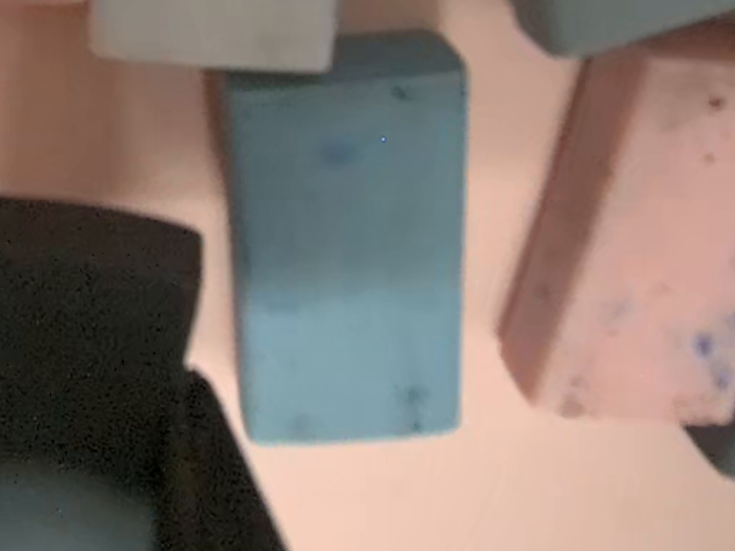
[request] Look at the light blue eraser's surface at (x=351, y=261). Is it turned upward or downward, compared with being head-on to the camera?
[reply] downward
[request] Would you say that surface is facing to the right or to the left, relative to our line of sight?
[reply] to the right
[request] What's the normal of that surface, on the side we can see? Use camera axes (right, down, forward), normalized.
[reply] (0.31, 0.60, -0.74)
